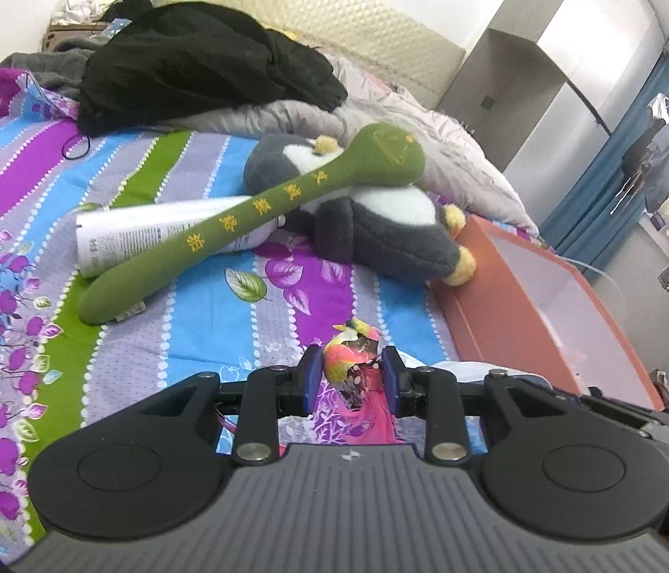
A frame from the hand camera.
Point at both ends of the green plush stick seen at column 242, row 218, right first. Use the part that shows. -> column 417, row 139 and column 80, row 318
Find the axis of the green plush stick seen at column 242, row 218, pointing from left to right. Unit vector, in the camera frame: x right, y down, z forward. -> [0.72, -0.52, 0.47]
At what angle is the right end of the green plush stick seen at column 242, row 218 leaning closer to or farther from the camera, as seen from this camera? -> Farther by 29 degrees.
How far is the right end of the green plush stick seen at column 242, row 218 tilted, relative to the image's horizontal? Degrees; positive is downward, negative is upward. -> -28
